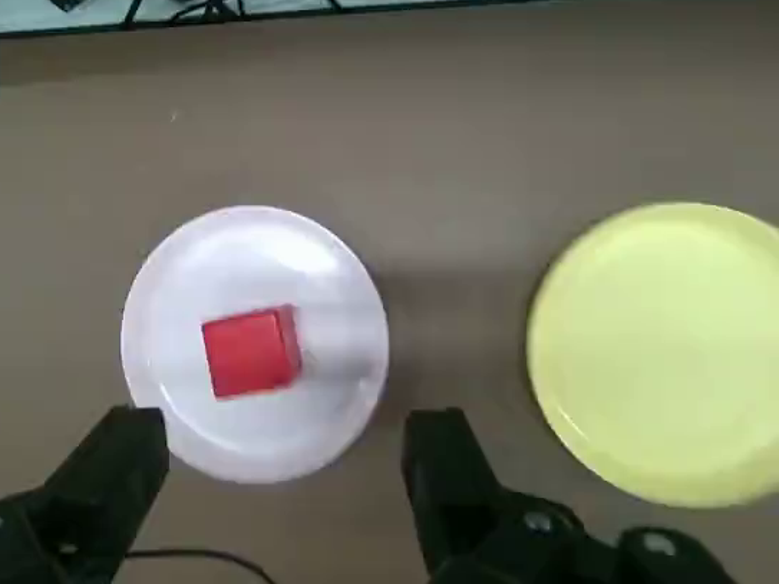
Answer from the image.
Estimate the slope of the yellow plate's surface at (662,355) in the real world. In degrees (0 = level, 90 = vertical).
1°.
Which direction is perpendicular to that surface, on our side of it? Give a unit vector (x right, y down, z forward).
x=0.01, y=0.06, z=-1.00
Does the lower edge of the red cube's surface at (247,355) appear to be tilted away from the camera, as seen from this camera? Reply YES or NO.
YES
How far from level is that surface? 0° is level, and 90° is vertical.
2°.
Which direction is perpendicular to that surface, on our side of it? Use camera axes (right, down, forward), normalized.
x=0.04, y=0.08, z=-1.00
